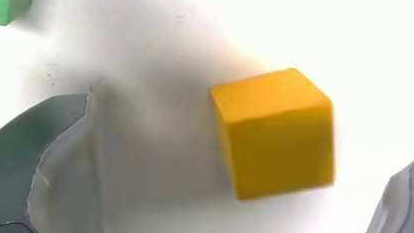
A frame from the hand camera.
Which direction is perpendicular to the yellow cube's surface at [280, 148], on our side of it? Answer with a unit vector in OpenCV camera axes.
[0.17, 0.38, -0.91]
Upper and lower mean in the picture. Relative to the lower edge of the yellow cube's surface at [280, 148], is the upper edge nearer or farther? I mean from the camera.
Nearer
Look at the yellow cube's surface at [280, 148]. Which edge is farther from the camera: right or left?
Right
